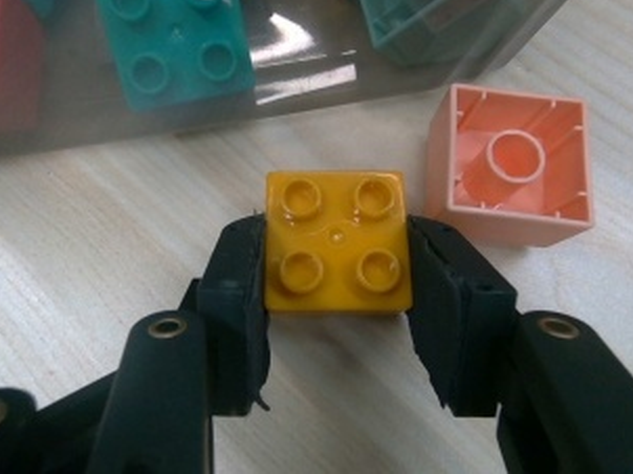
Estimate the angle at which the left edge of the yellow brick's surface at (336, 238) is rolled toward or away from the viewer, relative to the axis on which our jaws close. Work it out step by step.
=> Normal (right, down, forward): x=0.06, y=-0.25, z=-0.97
Line between the fingertips: x=1.00, y=0.00, z=0.05
Result: 0°
